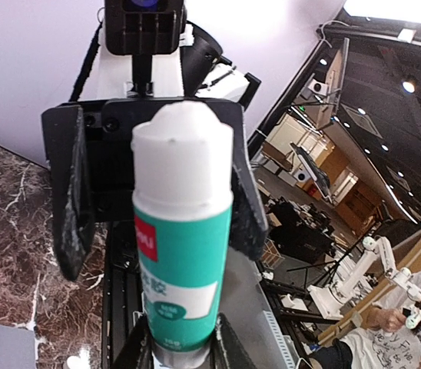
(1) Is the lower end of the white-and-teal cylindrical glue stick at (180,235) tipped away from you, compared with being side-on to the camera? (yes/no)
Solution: Yes.
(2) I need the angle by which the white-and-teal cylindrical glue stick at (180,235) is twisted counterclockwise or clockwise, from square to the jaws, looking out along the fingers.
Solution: 0°.
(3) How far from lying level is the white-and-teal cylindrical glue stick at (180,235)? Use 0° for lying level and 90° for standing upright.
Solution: 56°.
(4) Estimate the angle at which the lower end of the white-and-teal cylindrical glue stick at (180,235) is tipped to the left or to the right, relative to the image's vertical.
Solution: 1° to the right.
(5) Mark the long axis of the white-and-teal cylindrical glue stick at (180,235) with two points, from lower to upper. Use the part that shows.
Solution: (182,368) and (178,101)
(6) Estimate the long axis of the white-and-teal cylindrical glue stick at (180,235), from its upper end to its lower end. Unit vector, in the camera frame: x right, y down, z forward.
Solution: (-0.02, 0.94, 0.35)
